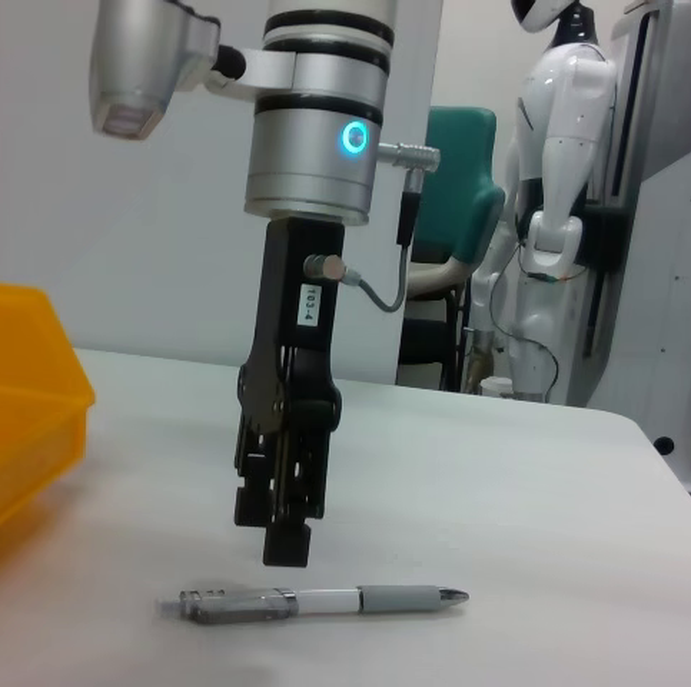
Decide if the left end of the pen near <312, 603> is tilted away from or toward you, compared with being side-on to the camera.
Toward me.
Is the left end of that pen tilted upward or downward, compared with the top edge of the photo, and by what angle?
Downward by 2°.
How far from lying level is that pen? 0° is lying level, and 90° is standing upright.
1°.
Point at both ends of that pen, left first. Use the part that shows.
<160, 609> and <468, 597>
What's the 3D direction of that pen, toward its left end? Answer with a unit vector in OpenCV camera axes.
[-0.96, -0.01, -0.29]
